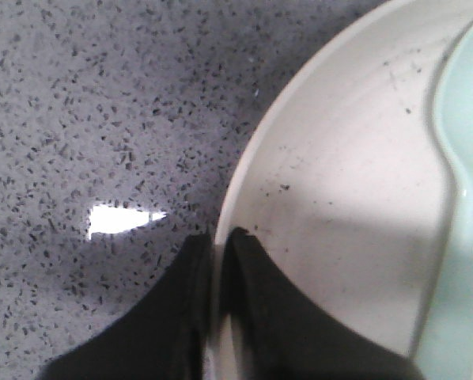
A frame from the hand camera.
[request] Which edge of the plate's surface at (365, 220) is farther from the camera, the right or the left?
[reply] the right edge
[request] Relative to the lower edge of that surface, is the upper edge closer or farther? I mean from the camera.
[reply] closer
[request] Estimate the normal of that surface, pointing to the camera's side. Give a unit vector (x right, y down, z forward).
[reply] (0.07, 0.14, -0.99)
